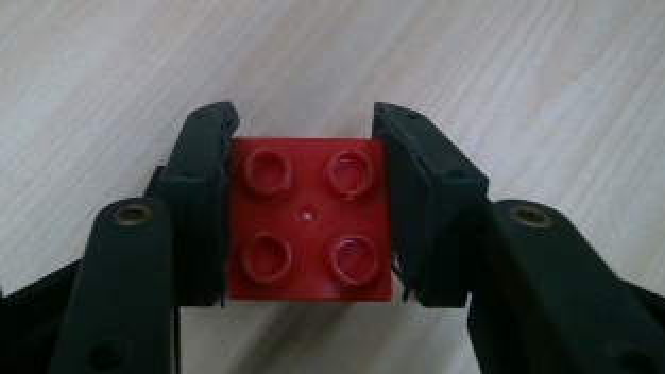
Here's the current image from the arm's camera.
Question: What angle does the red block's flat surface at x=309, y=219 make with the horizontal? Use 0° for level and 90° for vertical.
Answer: 1°

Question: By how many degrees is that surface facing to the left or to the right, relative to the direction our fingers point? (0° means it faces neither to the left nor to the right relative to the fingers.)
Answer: Left by 1°

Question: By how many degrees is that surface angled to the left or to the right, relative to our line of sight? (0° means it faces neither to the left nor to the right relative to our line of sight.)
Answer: Right by 4°

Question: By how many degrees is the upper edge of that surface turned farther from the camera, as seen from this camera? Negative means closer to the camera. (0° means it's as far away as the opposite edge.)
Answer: 6

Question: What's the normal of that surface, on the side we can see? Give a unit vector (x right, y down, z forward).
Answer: x=0.12, y=-0.17, z=-0.98

